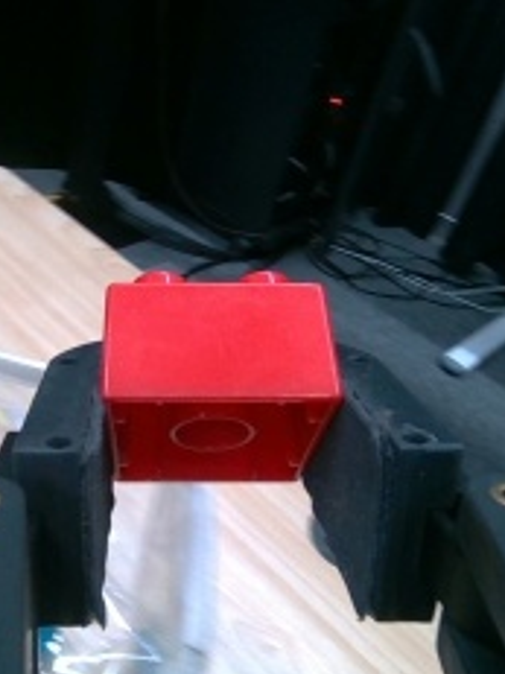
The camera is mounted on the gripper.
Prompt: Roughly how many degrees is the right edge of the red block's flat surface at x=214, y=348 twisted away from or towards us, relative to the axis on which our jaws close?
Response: Towards us by 1°.

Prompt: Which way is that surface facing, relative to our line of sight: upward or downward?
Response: Upward.

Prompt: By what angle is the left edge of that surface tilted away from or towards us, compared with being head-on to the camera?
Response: Towards us by 4°.

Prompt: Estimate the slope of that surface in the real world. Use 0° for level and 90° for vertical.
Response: 20°.

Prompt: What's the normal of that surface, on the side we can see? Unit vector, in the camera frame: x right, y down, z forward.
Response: (0.11, -0.55, -0.83)

